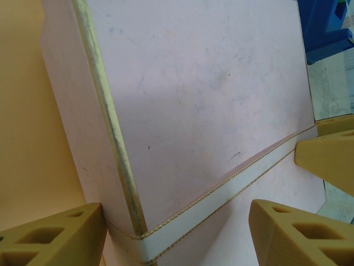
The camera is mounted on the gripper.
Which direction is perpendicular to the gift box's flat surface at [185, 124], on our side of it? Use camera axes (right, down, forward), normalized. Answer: x=0.63, y=-0.05, z=-0.78
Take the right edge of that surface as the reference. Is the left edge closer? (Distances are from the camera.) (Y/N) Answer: Y
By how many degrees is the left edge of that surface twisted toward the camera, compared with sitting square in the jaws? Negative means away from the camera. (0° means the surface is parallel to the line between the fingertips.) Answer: 39
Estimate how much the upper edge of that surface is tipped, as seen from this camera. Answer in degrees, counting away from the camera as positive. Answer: 6
